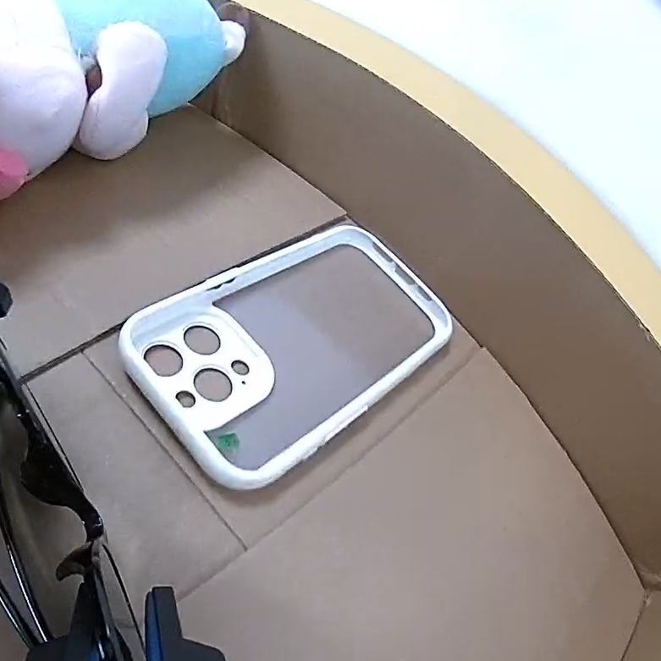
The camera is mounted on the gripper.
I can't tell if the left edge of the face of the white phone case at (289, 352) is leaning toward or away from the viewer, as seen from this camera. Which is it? Toward
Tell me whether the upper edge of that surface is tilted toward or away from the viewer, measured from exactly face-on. Away
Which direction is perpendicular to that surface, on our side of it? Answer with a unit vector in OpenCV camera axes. [0.39, -0.59, -0.70]
